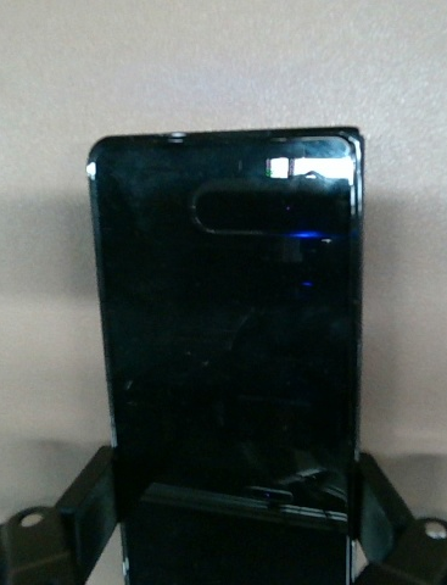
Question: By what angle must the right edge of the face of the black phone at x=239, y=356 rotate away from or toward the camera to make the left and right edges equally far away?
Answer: Turn it away from the camera by 14°.

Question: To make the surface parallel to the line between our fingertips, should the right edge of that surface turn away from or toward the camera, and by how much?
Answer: Turn it away from the camera by 10°.

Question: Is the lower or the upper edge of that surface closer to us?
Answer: The upper edge.

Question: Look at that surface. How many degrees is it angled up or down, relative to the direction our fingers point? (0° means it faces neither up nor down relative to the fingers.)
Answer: Down by 5°.

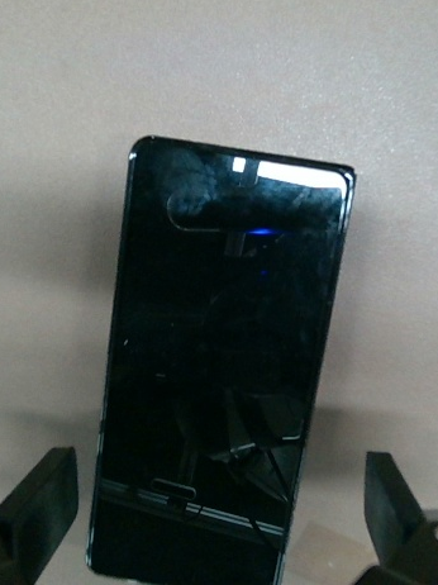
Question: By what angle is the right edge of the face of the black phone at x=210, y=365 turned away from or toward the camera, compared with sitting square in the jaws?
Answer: Toward the camera by 4°.

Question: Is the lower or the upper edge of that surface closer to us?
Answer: The upper edge.

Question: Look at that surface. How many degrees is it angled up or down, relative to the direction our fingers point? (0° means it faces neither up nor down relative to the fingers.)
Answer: Down by 3°.

